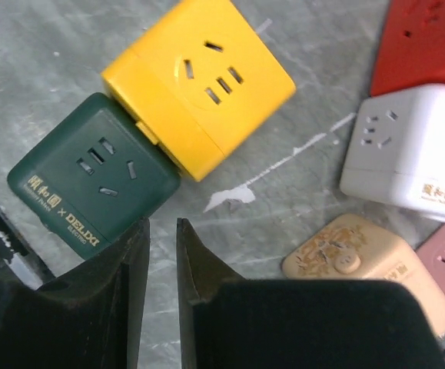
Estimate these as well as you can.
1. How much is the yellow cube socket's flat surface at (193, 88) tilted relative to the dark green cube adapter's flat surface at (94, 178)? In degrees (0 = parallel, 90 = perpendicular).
7°
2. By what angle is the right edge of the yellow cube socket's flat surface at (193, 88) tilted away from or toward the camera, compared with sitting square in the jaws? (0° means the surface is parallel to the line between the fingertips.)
5° away
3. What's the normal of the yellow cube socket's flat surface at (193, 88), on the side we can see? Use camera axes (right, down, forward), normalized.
[0.22, 0.06, -0.97]
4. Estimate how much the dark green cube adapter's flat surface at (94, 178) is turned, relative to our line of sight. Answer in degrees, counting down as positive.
9
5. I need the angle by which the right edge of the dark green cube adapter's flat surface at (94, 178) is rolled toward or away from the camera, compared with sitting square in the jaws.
2° away
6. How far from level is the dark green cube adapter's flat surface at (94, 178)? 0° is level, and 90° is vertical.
2°
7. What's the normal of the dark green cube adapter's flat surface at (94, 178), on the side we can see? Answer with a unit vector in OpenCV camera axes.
[0.17, 0.17, -0.97]
